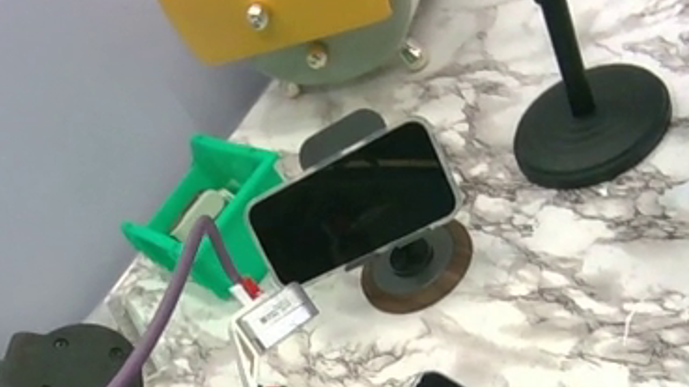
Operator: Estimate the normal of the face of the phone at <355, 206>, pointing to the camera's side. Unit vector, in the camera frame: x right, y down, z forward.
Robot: (-0.23, 0.14, -0.96)
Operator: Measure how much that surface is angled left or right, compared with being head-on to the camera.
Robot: Left by 13°
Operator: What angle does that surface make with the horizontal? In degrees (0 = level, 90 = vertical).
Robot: 54°
